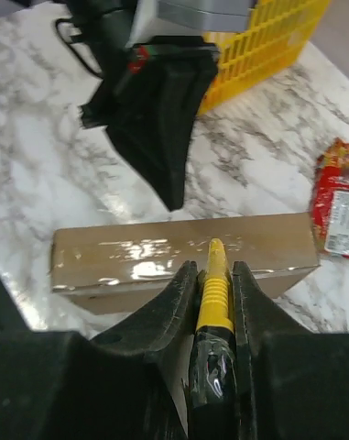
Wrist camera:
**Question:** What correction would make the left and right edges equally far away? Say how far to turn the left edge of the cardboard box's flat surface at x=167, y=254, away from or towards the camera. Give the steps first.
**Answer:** Normal (right, down, forward): [-0.02, -0.38, -0.93]
Result: Turn it towards the camera by 2°

